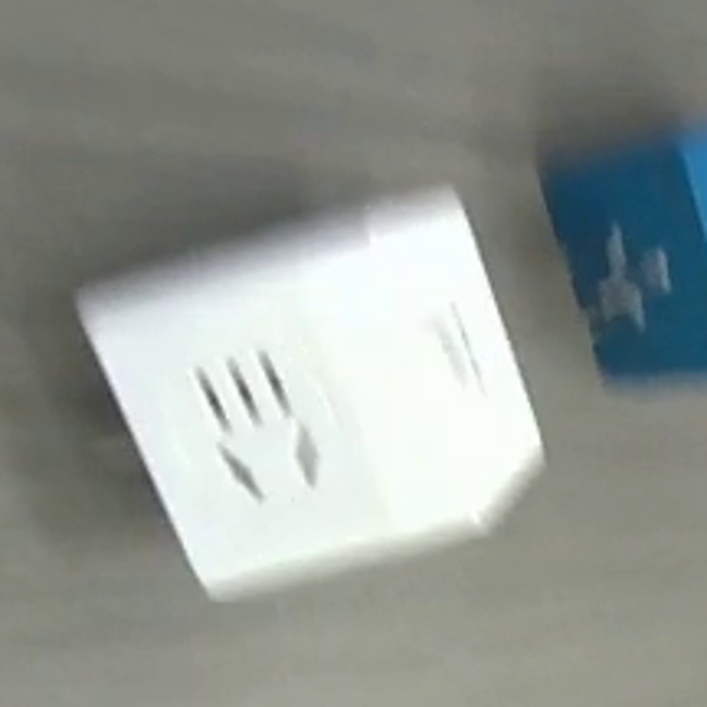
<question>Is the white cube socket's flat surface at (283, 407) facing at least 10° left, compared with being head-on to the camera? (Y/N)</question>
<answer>Y</answer>
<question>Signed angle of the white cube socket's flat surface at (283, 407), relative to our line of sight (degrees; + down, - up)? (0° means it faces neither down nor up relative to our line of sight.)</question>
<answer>10</answer>
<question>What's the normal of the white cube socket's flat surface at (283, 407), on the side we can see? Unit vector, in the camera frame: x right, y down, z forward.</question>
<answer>x=-0.34, y=0.11, z=-0.93</answer>
